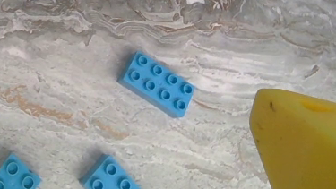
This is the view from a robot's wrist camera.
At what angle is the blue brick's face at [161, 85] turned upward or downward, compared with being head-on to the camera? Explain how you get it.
Normal (right, down, forward): x=0.40, y=-0.09, z=-0.91
Result: 7° up
